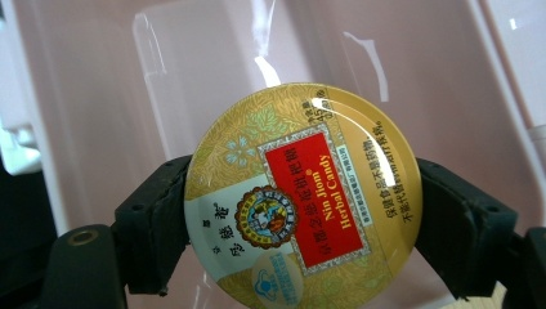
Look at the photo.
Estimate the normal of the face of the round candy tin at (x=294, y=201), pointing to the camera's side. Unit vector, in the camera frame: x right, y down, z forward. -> (0.01, 0.02, -1.00)
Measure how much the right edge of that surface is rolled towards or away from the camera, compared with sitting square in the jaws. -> 0°.
